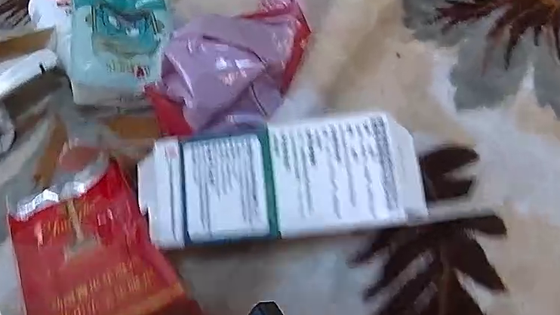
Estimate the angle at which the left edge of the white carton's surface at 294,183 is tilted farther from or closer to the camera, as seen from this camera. farther by 3°
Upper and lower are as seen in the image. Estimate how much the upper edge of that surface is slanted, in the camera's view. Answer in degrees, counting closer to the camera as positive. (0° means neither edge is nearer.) -16
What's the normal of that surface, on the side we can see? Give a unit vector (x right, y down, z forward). (-0.08, -0.33, -0.94)
